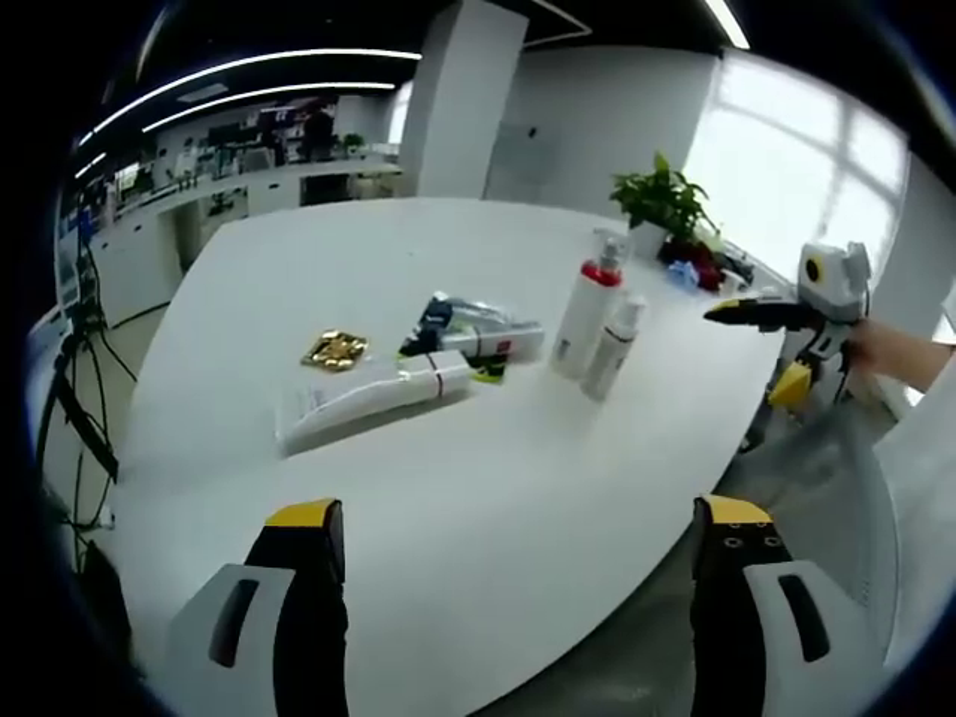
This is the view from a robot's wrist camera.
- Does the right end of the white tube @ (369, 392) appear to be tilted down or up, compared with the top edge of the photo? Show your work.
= Ends: right (469, 362); left (271, 423)
Result: up
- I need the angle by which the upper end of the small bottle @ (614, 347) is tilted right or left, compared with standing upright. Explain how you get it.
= Ends: upper (636, 296); lower (590, 397)
Axis, lower to upper (right, down, forward): x=0.16, y=-0.80, z=-0.57
Up: x=0.15, y=-0.78, z=-0.61
Result: left by 1 deg
